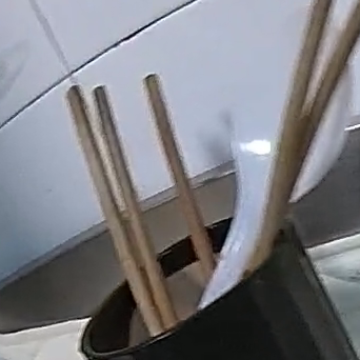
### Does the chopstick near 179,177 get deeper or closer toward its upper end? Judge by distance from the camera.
deeper

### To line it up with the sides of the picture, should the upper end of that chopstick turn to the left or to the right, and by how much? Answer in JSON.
{"turn": "right", "degrees": 18}

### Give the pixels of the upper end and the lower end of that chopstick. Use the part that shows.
148,74 and 214,279

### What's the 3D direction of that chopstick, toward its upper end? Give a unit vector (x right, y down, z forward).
[-0.29, -0.80, 0.53]

